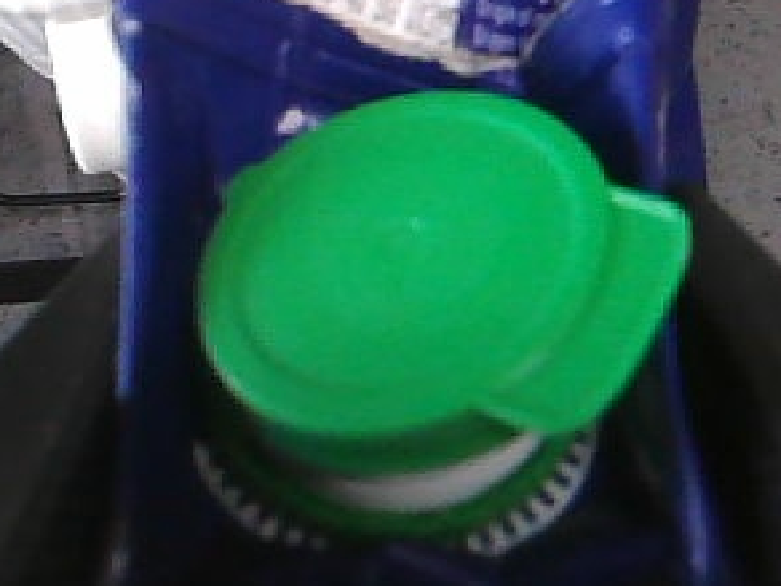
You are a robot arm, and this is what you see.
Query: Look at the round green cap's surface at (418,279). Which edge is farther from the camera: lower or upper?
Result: the upper edge
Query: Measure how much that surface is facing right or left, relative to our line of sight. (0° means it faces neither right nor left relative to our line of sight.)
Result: left by 9°
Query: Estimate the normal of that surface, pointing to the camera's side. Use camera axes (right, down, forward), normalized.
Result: (-0.14, -0.55, -0.82)
